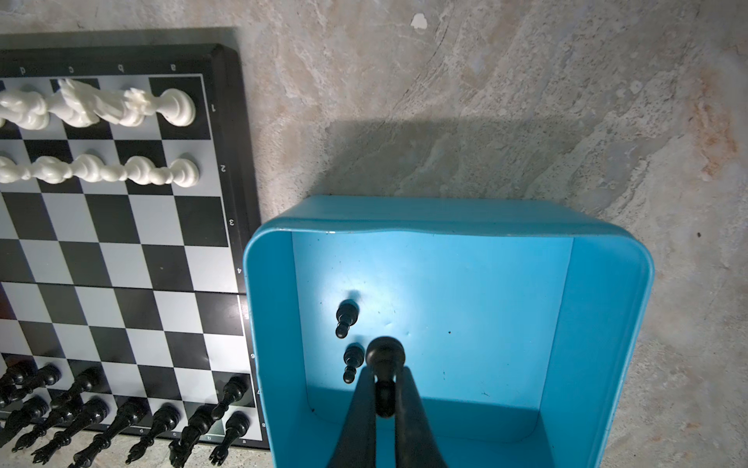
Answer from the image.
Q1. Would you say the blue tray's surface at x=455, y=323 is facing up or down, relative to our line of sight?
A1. down

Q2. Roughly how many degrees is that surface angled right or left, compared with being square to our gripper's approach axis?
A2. 6° left

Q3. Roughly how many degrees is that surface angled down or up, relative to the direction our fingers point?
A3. 11° up

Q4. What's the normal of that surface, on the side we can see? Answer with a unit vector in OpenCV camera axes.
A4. [-0.12, 0.29, -0.95]

